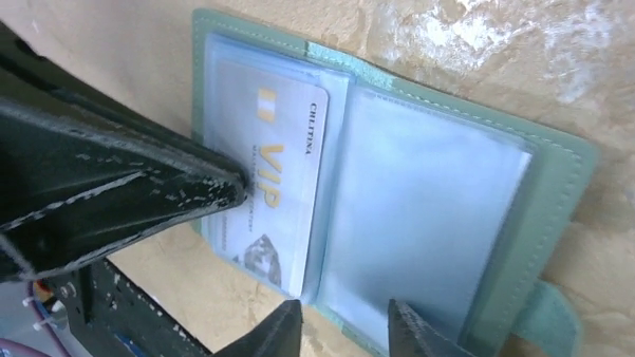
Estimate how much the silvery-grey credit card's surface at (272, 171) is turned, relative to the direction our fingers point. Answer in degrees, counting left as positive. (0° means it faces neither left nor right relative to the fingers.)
37
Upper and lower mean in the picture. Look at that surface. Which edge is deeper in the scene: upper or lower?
lower
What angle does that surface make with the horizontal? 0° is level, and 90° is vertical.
2 degrees
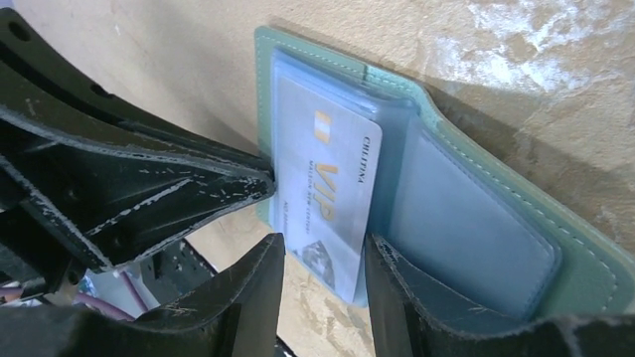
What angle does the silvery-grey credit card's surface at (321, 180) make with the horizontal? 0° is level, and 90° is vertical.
4 degrees
